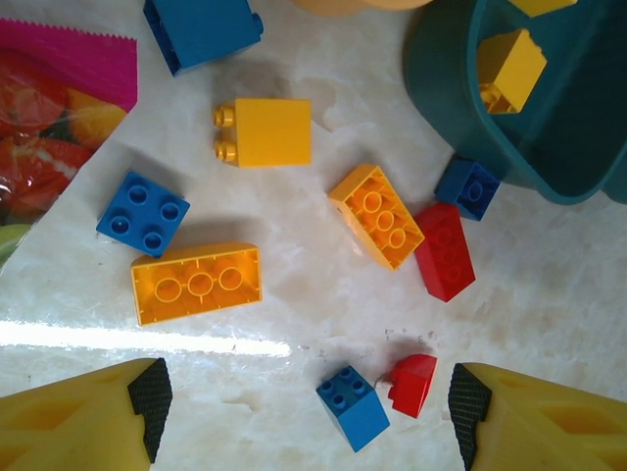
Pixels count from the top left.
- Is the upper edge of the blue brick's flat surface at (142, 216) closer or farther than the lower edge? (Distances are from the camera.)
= Closer.
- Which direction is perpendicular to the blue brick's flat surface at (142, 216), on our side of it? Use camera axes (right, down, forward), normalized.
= [0.47, 0.19, -0.86]
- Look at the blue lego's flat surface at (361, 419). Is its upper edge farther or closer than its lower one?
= Closer.
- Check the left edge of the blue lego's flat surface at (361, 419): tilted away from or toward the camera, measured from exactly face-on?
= Toward.
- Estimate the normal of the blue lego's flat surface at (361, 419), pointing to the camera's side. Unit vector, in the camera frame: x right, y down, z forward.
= [0.44, 0.21, -0.87]
